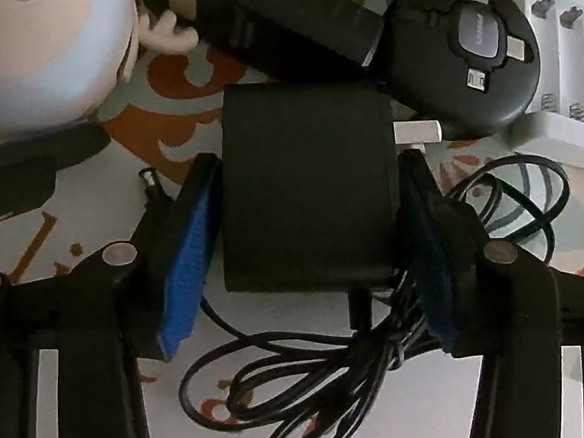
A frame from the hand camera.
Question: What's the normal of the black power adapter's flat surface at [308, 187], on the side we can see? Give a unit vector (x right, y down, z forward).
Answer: x=-0.04, y=-0.07, z=-1.00

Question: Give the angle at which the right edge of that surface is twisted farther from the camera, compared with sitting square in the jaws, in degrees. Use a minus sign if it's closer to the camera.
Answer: -1

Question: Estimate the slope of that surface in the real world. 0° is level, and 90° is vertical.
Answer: 10 deg

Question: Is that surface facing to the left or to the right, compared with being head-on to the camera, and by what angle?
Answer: 0 deg

